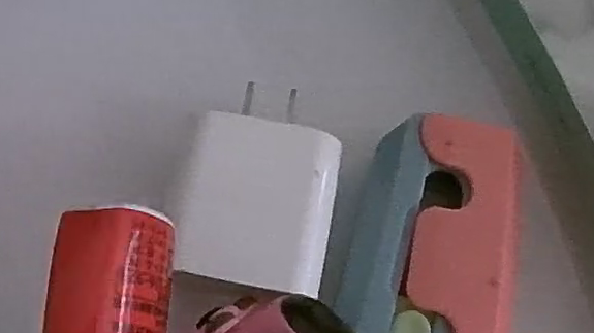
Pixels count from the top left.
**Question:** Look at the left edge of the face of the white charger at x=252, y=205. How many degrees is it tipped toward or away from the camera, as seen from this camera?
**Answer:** Toward by 1 deg.

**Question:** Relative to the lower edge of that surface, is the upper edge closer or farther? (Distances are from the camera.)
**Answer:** Farther.

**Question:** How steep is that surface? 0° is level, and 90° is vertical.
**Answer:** 1 deg.

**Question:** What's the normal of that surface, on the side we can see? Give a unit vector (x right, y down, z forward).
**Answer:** x=0.08, y=-0.34, z=-0.93

